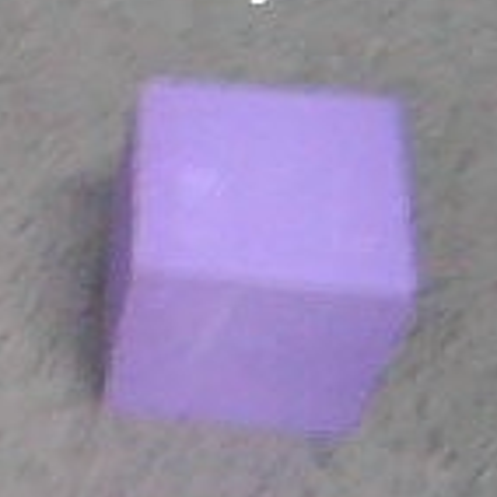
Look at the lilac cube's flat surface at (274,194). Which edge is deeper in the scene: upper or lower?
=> upper
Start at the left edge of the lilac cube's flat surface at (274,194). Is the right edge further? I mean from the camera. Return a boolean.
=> true
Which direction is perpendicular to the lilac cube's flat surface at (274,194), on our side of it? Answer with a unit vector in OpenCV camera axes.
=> x=0.20, y=-0.62, z=-0.76
